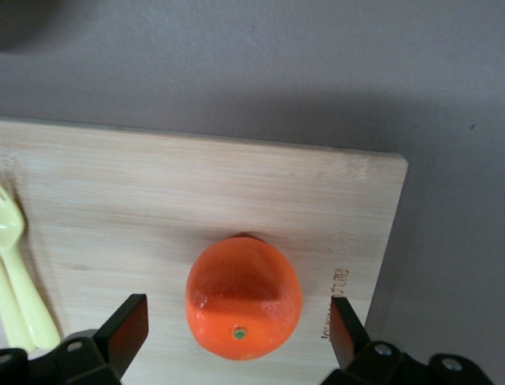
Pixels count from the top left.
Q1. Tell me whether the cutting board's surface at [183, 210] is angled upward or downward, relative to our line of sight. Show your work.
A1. Normal (right, down, forward): x=-0.07, y=0.36, z=-0.93
Result: down

